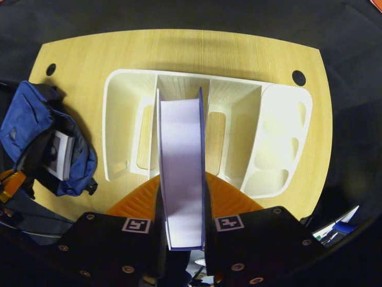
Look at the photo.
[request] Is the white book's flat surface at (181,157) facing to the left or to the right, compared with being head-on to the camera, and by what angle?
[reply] Right by 1 degree
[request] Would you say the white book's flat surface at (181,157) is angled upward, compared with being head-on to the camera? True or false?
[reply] False
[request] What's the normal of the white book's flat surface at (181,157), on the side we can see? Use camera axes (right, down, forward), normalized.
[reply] [0.07, 0.11, -0.99]
